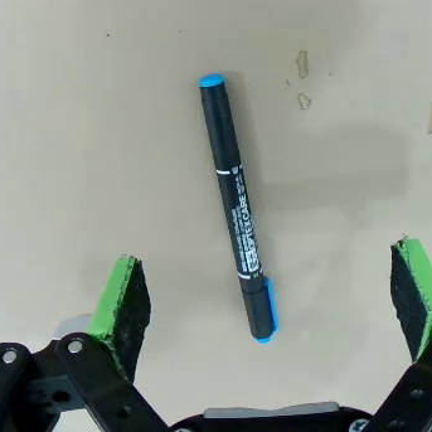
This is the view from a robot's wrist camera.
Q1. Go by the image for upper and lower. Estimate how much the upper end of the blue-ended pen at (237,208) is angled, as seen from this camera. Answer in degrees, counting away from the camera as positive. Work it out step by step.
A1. Ends: upper (209,74); lower (266,341)
Axis, lower to upper (right, down, forward): [-0.20, -0.83, -0.53]
Result: -35

